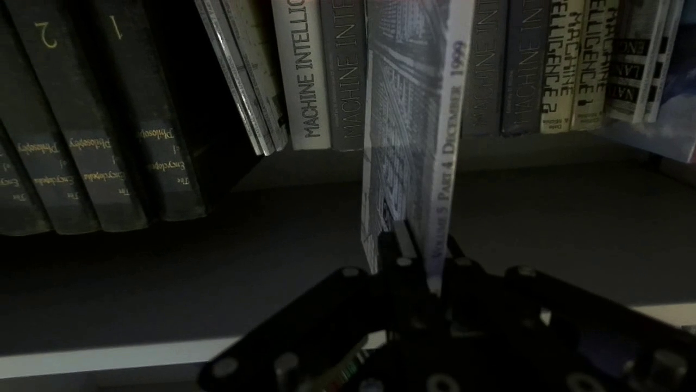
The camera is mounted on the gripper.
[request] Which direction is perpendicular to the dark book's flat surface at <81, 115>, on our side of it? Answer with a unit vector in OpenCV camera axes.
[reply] (-0.11, 0.41, -0.90)
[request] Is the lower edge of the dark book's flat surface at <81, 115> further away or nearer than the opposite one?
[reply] Further away
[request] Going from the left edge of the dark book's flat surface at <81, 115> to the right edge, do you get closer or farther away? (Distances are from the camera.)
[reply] Closer
